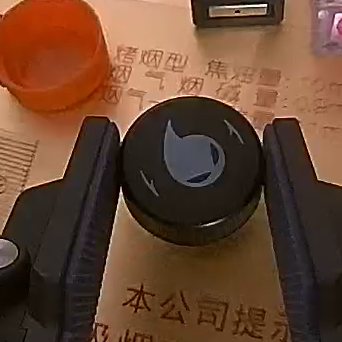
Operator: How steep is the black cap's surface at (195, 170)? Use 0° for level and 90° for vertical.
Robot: 7°
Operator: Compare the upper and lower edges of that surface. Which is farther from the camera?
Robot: upper
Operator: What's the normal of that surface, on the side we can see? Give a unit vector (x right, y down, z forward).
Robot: (-0.01, -0.32, -0.95)
